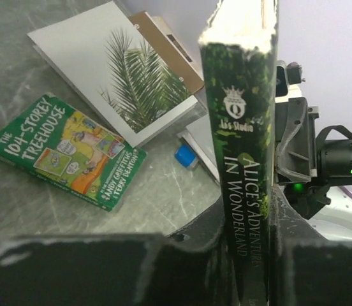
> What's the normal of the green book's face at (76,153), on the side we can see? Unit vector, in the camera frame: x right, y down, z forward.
(0.44, -0.40, -0.81)
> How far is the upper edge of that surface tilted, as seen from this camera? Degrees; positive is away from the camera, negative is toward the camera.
24
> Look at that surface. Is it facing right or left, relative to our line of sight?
right
